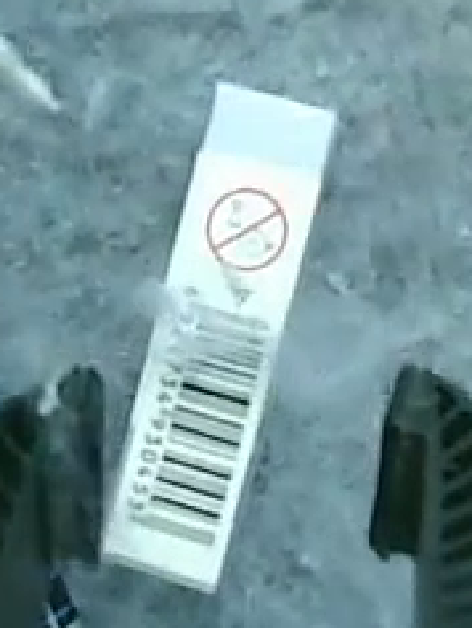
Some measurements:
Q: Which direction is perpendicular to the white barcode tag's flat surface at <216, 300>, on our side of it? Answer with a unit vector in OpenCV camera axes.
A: [-0.02, 0.12, -0.99]
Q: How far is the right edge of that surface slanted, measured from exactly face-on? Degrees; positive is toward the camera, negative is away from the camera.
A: 2
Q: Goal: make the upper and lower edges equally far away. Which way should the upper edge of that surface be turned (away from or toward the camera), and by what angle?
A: turn it 6° away from the camera
